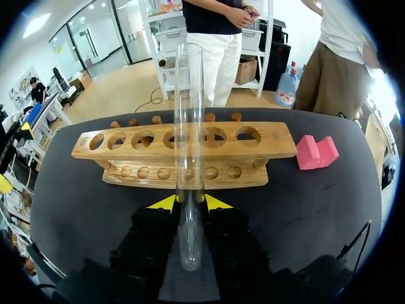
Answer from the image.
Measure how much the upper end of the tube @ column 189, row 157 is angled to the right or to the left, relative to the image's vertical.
1 deg left.
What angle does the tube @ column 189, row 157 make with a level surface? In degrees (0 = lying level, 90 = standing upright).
29 deg.
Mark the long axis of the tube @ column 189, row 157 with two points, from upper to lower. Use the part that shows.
column 189, row 43 and column 191, row 270
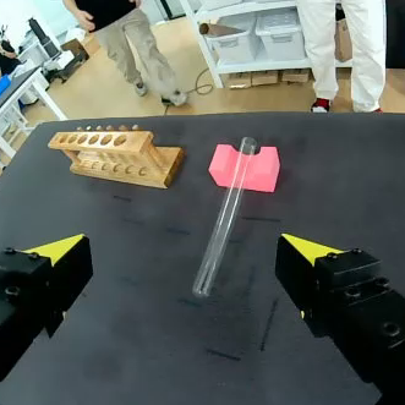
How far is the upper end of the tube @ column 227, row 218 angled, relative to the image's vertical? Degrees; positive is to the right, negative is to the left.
18
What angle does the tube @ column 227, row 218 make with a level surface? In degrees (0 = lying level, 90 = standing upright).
8 deg.
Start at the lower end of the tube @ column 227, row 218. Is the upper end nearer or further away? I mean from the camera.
Further away.
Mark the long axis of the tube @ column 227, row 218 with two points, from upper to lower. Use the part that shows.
column 250, row 138 and column 199, row 296
